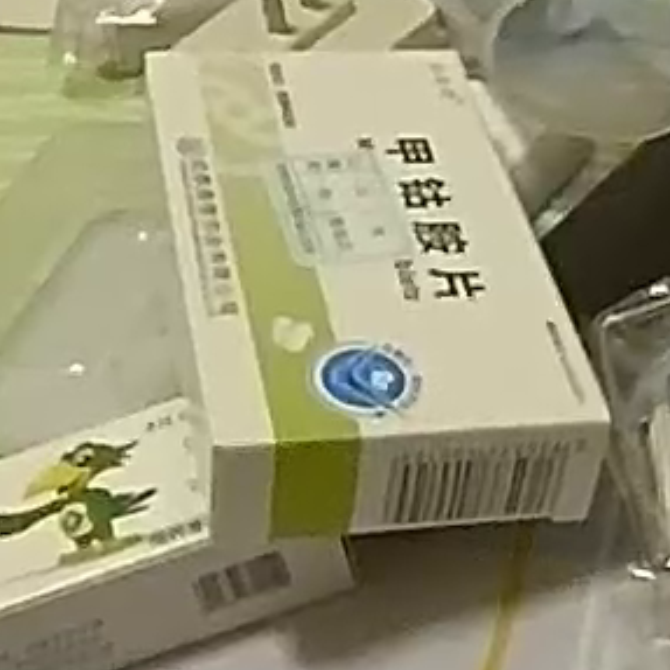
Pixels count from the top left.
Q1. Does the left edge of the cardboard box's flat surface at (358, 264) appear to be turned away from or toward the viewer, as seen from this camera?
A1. Toward the viewer.

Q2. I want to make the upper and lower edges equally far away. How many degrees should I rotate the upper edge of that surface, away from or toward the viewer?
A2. Turn it toward the viewer by 51°.

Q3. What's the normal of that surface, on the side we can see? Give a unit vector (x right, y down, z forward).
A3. (0.09, -0.75, -0.66)

